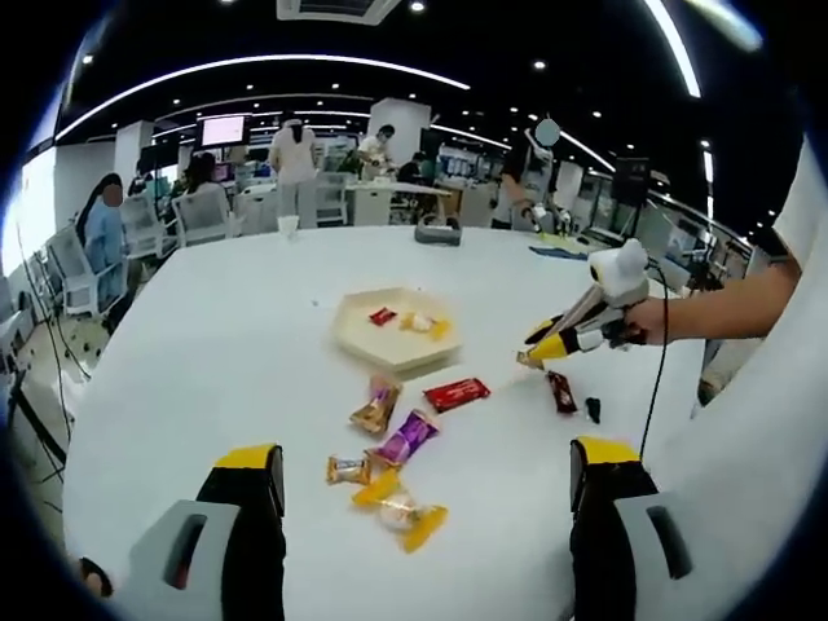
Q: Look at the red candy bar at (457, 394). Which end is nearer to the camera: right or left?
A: The left end
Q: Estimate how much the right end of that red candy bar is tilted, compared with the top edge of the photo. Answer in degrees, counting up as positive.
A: 17
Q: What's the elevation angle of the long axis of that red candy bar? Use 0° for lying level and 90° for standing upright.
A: 2 degrees
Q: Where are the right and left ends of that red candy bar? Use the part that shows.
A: (487, 384) and (427, 403)
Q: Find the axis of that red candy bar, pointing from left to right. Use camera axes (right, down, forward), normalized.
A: x=0.90, y=-0.11, z=0.43
